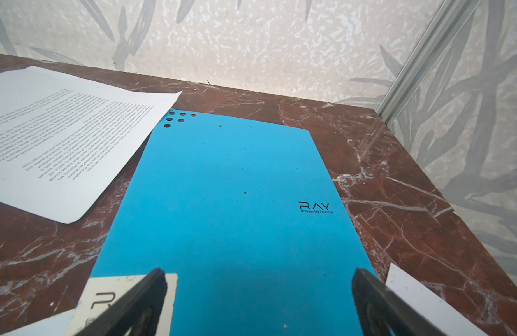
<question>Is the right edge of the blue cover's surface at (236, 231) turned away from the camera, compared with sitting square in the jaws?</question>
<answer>Yep.</answer>
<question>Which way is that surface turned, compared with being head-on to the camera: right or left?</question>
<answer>Right.</answer>
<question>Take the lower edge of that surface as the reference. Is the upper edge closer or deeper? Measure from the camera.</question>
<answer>Deeper.</answer>
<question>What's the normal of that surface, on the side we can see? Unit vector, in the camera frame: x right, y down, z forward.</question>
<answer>x=0.22, y=-0.70, z=-0.68</answer>
